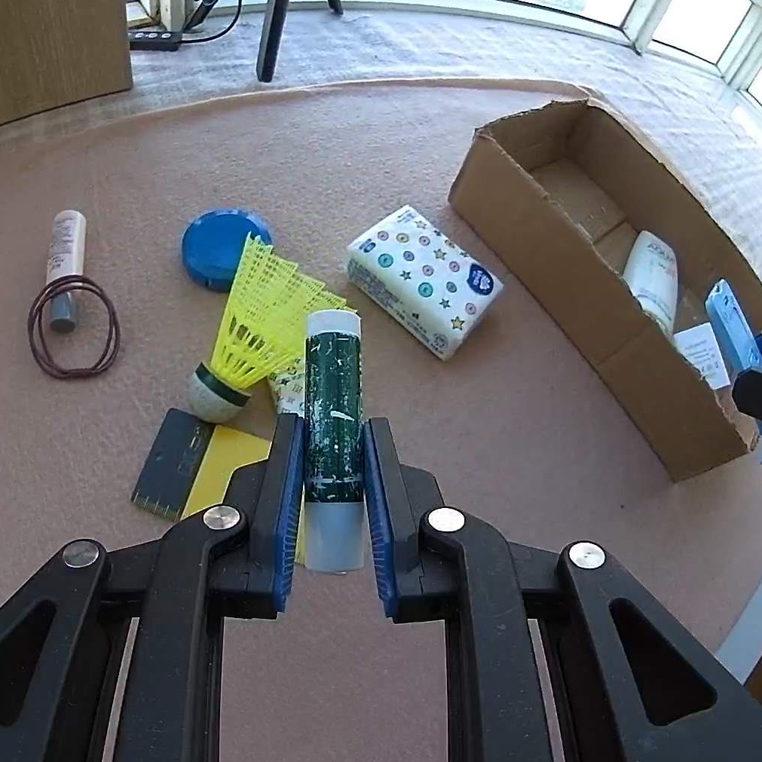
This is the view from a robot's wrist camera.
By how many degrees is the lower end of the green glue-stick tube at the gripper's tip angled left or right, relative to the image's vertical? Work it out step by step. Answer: Ends: lower <332, 572>; upper <334, 310>
Result: 0 degrees
